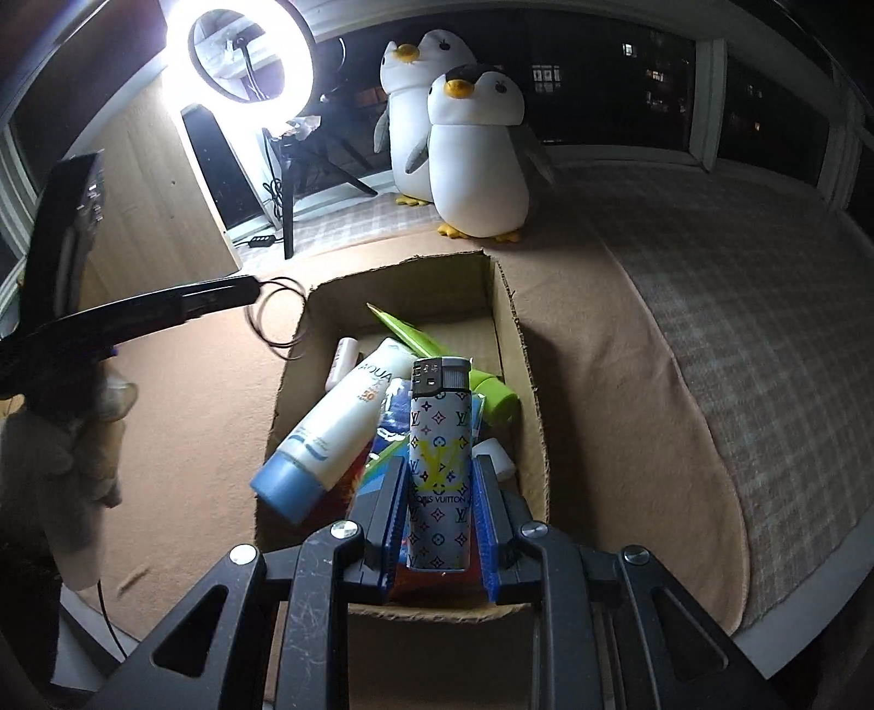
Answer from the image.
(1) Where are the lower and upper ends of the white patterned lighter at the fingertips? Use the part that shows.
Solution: [441, 571] and [438, 357]
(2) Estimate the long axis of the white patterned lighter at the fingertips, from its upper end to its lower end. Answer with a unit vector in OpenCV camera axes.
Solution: [0.01, 0.93, -0.37]
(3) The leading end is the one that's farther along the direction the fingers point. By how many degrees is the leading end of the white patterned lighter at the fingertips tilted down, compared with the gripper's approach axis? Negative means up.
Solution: -58
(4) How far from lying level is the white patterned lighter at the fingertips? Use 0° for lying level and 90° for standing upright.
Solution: 15°.
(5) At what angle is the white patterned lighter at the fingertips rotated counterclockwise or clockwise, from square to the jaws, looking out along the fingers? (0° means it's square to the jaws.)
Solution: Counterclockwise by 1°.
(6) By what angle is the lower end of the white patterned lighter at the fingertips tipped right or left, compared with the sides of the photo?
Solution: Right by 1°.
